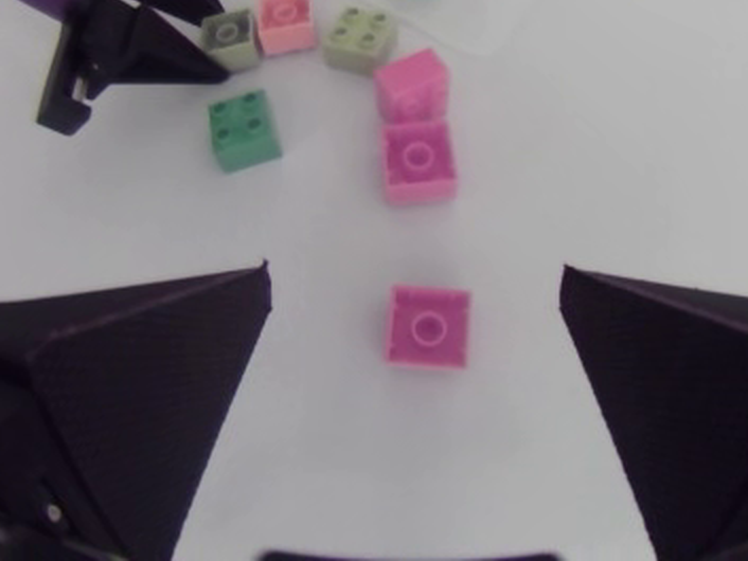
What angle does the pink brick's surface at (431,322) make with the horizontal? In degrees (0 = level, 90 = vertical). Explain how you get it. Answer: Normal (right, down, forward): (-0.15, -0.27, -0.95)
Up: (-0.08, -0.25, -0.96)
Result: 4 degrees.
